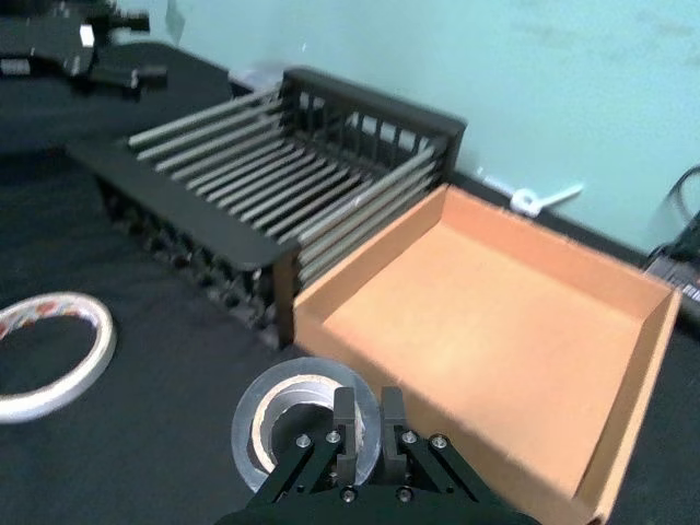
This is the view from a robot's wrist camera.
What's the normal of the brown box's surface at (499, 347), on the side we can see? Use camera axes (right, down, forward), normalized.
(0.04, -0.75, -0.66)

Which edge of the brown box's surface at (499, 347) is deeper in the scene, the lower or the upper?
upper

